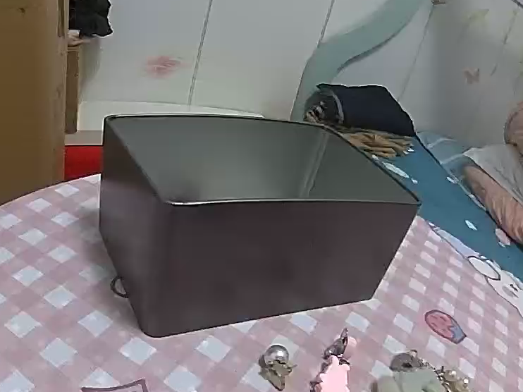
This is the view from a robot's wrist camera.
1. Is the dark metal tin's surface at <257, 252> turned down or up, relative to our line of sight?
Down
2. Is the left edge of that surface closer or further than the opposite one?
Closer
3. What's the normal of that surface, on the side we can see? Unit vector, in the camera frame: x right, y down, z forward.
(0.47, 0.51, -0.72)
